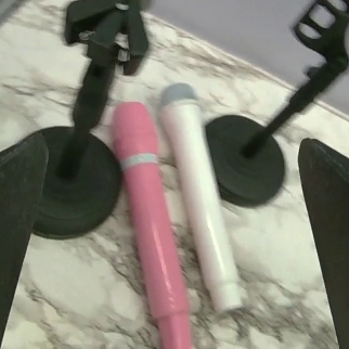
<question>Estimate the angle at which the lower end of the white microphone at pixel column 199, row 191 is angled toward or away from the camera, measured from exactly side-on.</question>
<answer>18° toward the camera</answer>
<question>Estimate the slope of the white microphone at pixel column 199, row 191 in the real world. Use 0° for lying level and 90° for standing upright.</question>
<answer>4°</answer>
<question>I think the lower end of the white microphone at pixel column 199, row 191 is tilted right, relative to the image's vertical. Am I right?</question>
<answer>Yes</answer>
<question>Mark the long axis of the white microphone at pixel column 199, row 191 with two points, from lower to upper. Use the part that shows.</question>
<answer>column 228, row 310 and column 174, row 84</answer>
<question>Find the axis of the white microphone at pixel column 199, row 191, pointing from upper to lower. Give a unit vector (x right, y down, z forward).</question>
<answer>[0.20, 0.92, -0.34]</answer>
